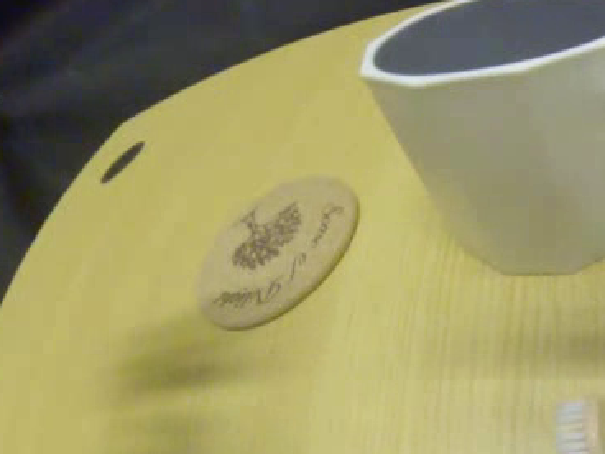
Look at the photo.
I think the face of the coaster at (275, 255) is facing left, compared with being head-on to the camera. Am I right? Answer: Yes.
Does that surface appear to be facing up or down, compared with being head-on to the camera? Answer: Up.
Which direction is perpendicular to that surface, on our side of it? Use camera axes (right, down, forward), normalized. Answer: [-0.52, -0.60, -0.61]
